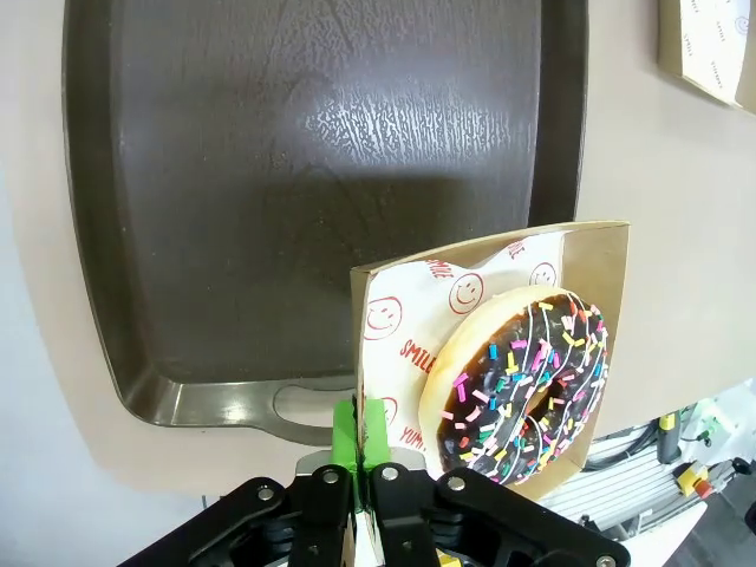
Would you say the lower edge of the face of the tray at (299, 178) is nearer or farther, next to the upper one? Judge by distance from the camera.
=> Farther
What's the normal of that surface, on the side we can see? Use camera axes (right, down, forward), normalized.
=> (0.20, 0.37, -0.91)
